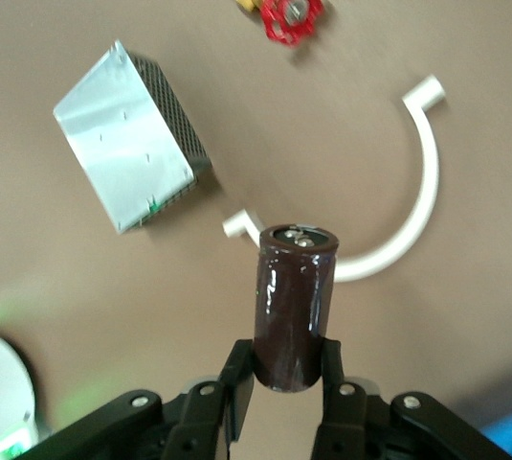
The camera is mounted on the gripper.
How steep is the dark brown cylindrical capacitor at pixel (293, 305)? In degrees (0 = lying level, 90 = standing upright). 2 deg
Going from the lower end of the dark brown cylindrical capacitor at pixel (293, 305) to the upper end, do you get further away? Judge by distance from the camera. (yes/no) No
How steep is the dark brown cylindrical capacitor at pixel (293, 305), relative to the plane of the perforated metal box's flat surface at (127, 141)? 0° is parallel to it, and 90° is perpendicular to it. 1 deg
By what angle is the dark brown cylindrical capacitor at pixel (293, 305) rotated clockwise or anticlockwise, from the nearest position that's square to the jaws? Clockwise by 8 deg
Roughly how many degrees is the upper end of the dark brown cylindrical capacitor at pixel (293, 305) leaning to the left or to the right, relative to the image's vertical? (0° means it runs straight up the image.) To the right by 7 deg
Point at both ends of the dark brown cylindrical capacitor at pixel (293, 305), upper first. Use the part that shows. (302, 226) and (283, 391)
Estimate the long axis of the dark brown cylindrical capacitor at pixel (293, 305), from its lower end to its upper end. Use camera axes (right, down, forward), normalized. [0.09, -0.98, -0.16]
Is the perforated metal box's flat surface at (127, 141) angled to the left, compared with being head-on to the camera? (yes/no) Yes
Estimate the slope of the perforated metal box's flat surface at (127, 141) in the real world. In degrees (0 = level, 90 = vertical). 1 deg
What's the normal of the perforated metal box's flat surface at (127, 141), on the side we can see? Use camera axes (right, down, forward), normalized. [-0.44, 0.13, -0.89]
